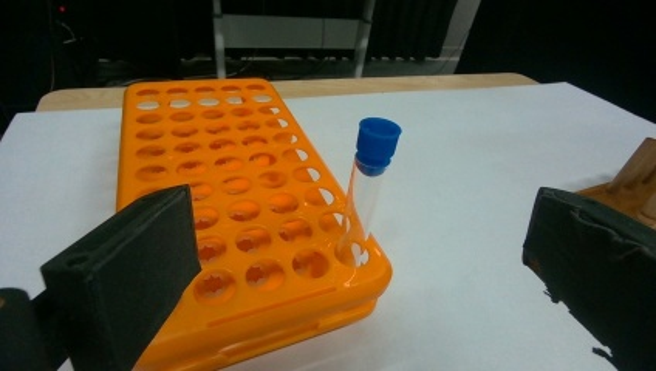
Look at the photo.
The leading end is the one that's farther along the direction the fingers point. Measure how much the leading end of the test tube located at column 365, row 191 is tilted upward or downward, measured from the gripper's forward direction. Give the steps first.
Ends: lower column 348, row 264; upper column 381, row 118
Axis, upper to lower (right, down, forward): x=-0.10, y=0.75, z=0.66
Fingers: x=0.00, y=-0.30, z=0.95
Result: Down by 66 degrees
